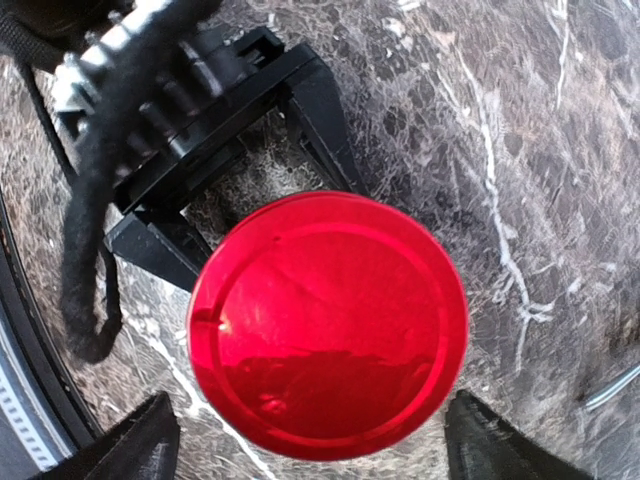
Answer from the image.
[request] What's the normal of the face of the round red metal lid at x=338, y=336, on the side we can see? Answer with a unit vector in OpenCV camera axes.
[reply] (0.04, 0.03, -1.00)
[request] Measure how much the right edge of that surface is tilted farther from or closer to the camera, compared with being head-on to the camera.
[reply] 5° farther from the camera.
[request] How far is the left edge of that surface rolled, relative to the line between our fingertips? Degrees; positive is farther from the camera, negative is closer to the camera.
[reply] -1
